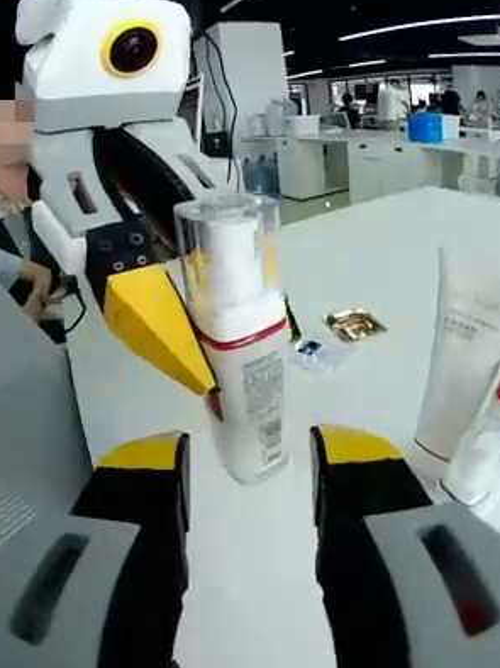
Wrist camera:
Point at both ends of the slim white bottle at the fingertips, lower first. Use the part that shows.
(x=258, y=481) and (x=228, y=193)

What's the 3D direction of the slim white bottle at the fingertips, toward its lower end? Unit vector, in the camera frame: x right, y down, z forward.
[0.08, 0.88, 0.46]

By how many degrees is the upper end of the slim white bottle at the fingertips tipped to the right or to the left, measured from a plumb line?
right by 3 degrees

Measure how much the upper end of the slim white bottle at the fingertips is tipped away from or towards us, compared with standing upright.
away by 7 degrees

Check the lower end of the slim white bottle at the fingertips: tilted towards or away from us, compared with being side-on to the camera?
away

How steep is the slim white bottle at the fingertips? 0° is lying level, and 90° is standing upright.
83 degrees

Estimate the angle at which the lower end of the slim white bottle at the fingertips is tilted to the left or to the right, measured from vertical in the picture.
right by 6 degrees

